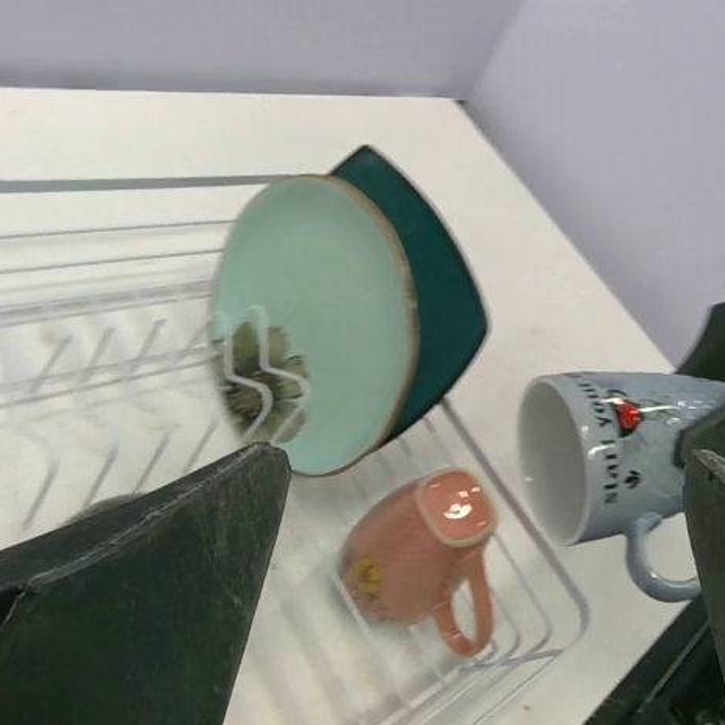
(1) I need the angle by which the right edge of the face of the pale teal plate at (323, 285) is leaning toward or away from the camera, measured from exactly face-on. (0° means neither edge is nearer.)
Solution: 46° toward
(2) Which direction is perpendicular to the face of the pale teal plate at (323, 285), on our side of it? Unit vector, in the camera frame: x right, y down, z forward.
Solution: [-0.68, 0.14, -0.72]
